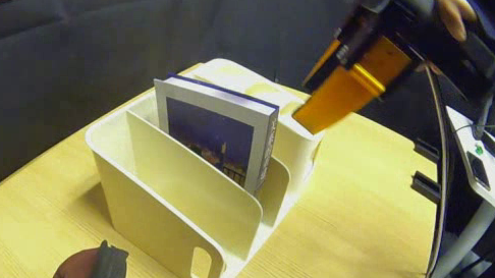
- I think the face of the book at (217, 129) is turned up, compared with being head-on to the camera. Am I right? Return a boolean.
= False
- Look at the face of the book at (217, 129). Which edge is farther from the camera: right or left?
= The left edge
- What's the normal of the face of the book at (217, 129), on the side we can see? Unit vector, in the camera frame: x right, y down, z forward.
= [-0.49, 0.41, -0.77]
